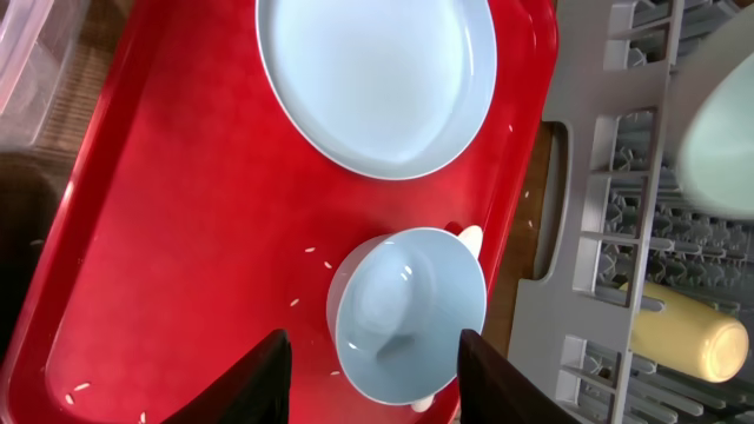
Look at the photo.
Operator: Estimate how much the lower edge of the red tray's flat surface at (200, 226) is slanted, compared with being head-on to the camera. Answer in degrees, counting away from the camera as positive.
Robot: 6
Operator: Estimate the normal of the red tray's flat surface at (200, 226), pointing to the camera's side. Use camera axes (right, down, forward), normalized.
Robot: [0.48, 0.07, -0.88]
